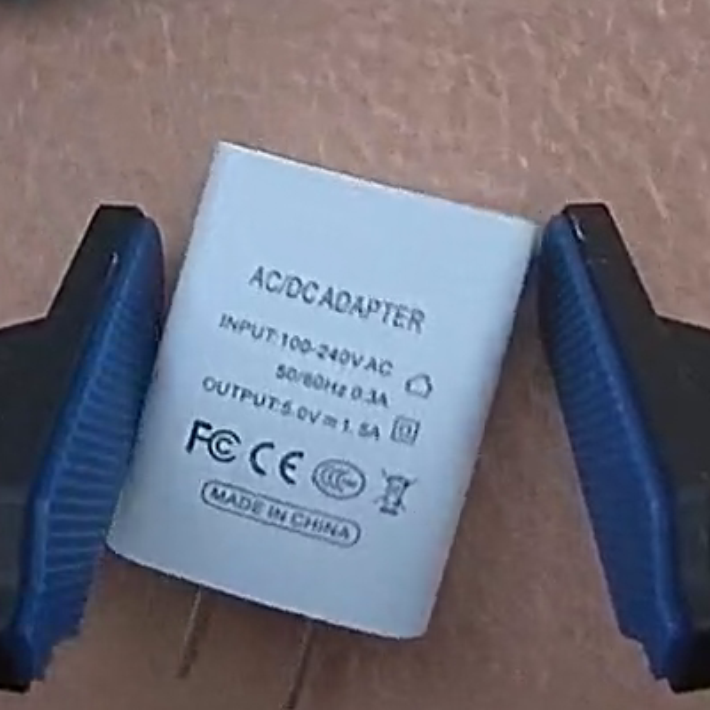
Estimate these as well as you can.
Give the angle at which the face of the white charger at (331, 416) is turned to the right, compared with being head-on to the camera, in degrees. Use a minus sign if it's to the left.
-4
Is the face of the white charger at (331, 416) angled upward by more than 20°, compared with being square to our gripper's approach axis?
yes
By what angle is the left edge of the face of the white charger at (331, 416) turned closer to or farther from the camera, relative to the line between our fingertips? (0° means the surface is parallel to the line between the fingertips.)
farther by 3°
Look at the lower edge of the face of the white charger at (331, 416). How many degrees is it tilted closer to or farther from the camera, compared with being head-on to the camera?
farther by 6°
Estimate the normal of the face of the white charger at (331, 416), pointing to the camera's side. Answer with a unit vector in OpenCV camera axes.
[-0.04, 0.06, -1.00]
